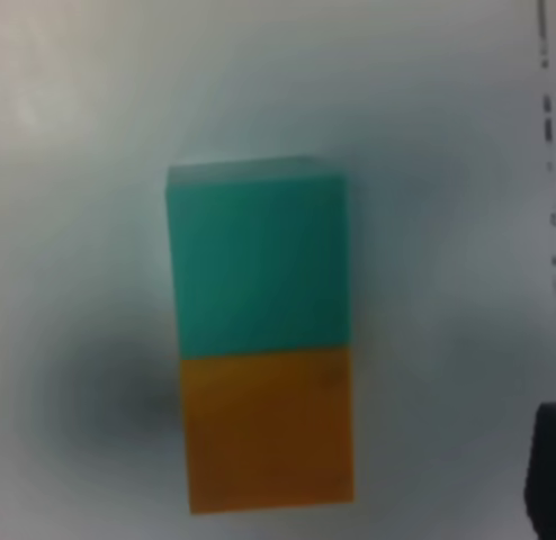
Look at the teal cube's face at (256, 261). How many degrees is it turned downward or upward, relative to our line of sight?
Down by 12°

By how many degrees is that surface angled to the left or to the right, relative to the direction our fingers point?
Right by 6°

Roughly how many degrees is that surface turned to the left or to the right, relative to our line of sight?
Right by 9°

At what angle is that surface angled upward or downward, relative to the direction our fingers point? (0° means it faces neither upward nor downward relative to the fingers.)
Up by 10°

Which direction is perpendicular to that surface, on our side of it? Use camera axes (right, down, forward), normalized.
(0.19, 0.21, -0.96)

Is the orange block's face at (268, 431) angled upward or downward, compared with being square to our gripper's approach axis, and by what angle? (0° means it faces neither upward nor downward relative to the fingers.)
Up by 8°

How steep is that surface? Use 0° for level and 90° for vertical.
2°

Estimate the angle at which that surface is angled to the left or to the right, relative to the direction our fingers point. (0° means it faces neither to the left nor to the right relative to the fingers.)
Right by 5°

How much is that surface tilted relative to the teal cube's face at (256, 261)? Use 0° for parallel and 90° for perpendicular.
2°

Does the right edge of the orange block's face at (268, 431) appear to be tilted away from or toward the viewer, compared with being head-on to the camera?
Away

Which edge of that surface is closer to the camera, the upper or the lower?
Upper

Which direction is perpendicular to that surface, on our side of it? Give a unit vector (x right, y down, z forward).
(0.18, 0.24, -0.95)

